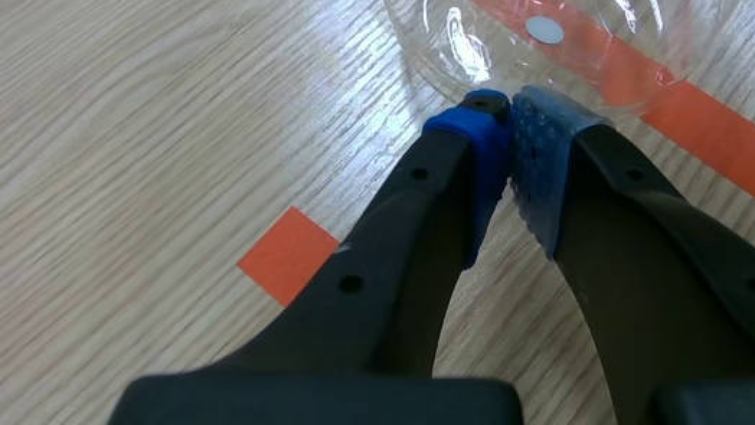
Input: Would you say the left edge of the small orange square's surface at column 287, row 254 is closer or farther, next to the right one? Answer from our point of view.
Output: farther
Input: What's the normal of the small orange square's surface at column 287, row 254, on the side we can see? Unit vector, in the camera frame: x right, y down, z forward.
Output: (-0.17, -0.31, -0.94)
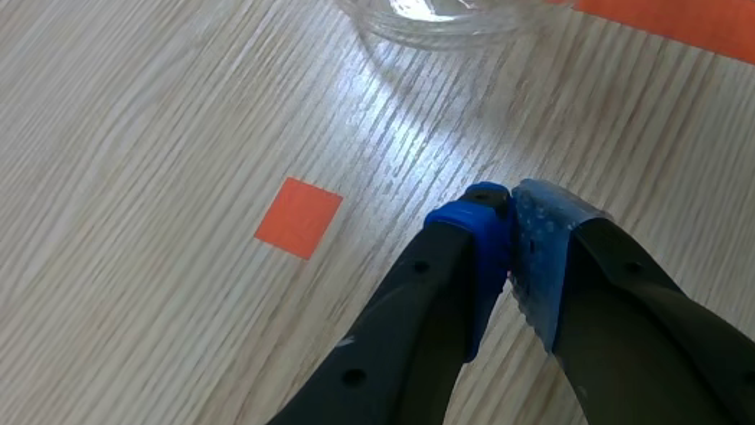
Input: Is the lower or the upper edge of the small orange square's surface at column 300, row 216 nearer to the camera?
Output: the lower edge
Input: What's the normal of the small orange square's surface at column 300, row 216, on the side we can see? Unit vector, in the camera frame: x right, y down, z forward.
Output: (-0.35, -0.30, -0.89)
